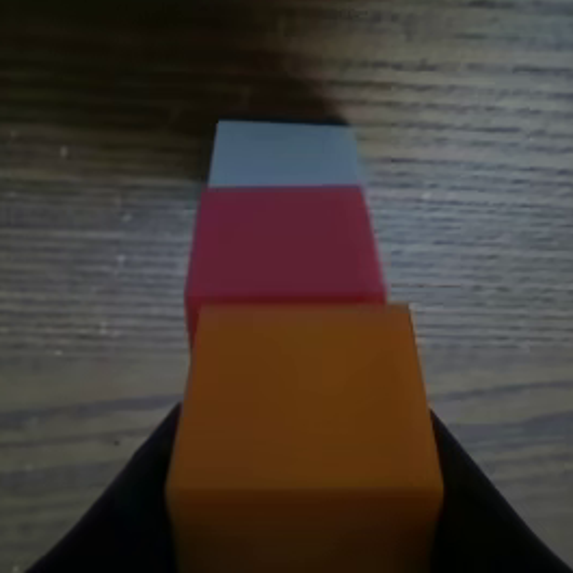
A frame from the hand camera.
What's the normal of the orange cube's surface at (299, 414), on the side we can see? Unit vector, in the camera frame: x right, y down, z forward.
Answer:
[0.00, -0.63, -0.78]
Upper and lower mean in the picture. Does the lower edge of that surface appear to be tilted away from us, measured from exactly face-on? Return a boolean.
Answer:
false
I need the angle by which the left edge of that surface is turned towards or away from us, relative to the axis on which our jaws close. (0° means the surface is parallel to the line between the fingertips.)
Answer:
3 degrees towards
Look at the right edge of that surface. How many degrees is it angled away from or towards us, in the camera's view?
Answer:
1 degree away
